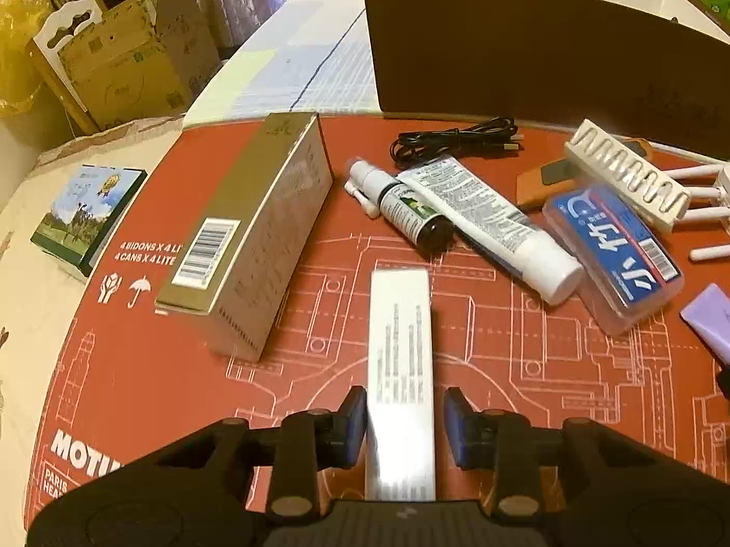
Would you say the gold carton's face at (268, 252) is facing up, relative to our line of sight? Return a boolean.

False

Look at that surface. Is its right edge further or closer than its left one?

Further

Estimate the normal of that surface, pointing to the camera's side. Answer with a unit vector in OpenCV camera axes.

x=0.95, y=0.14, z=-0.26

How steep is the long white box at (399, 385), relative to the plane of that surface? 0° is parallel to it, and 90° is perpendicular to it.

13 degrees

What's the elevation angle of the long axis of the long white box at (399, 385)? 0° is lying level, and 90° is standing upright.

1 degree

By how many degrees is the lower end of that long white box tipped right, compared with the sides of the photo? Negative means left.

1

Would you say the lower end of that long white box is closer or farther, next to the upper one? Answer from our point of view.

Closer

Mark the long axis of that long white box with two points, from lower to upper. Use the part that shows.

(402, 502) and (397, 267)

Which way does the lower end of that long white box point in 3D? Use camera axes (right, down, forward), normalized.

x=-0.03, y=0.86, z=-0.51

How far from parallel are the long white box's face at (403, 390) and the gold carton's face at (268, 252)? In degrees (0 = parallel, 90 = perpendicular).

87 degrees

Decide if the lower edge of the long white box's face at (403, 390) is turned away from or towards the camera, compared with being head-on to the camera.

Towards the camera

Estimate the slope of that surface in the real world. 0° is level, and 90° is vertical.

3 degrees

